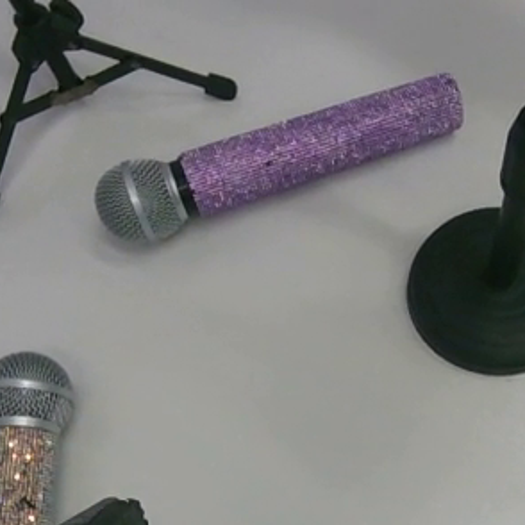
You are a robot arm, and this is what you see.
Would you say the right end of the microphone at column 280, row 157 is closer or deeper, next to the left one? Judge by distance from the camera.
Deeper.
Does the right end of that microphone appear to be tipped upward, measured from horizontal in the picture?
Yes.
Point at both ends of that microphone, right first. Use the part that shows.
column 461, row 96 and column 101, row 220
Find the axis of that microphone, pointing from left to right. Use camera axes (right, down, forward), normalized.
[0.94, -0.35, 0.07]
